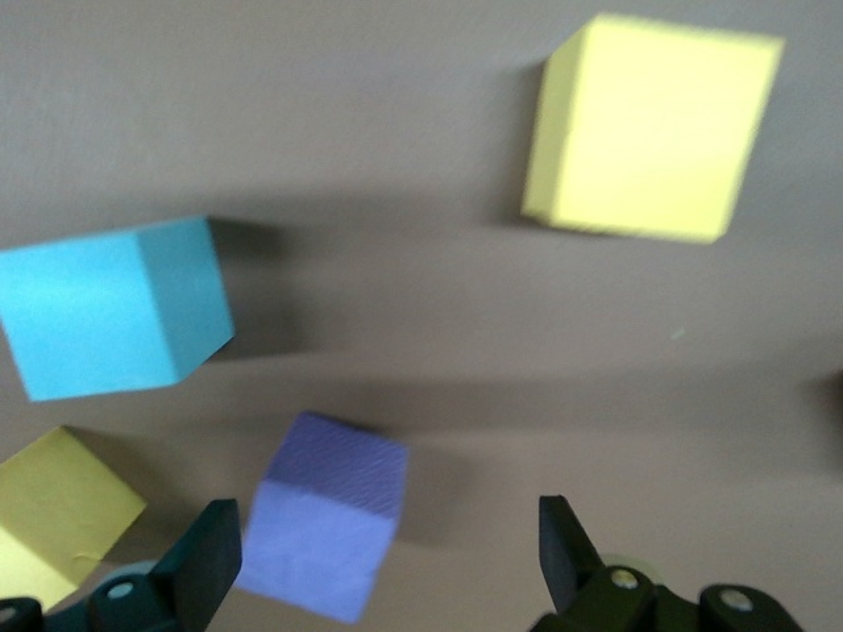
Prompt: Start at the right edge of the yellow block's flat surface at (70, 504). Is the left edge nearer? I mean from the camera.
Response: yes

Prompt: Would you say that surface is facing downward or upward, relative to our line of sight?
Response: up

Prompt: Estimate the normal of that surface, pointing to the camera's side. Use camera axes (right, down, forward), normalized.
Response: [0.75, -0.60, -0.27]

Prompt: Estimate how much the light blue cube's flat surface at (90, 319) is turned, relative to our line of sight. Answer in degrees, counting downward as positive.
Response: 20

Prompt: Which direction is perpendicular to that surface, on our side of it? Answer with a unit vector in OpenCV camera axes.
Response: [-0.02, 0.28, -0.96]

